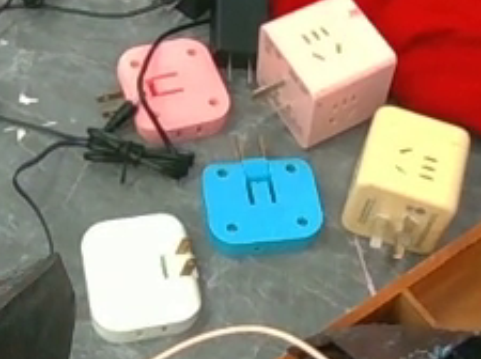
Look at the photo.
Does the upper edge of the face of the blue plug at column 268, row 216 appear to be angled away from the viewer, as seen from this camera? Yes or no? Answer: Yes
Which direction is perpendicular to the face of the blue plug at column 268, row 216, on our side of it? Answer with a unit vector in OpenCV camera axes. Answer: [0.09, -0.54, -0.84]
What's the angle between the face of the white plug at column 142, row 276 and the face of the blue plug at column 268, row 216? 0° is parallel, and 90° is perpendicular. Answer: 1°
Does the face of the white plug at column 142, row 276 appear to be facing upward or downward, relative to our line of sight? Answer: Upward
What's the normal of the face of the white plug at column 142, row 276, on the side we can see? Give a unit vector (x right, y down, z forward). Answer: [0.11, -0.53, -0.84]
